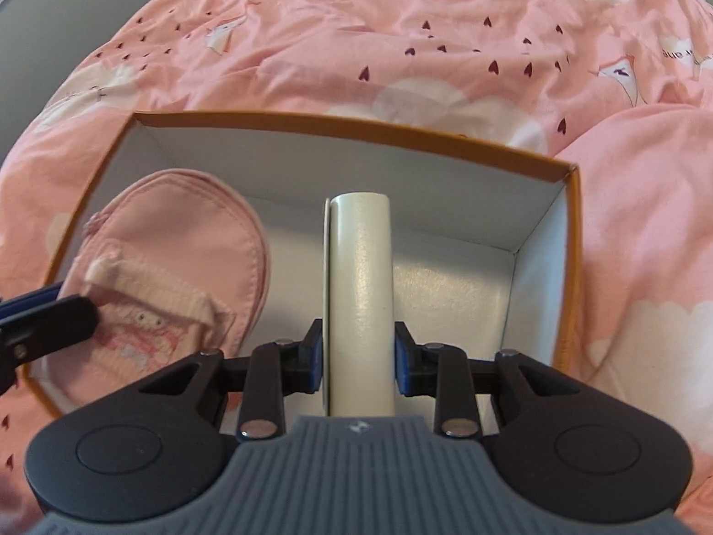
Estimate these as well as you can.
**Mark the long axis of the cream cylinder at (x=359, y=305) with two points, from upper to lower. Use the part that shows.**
(x=355, y=192) and (x=363, y=417)

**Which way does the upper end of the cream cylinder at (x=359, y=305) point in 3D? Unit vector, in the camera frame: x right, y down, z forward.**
(-0.03, -0.96, 0.29)

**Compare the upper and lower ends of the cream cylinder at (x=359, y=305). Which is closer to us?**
the lower end

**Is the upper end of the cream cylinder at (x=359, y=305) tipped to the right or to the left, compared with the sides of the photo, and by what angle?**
2 degrees to the left

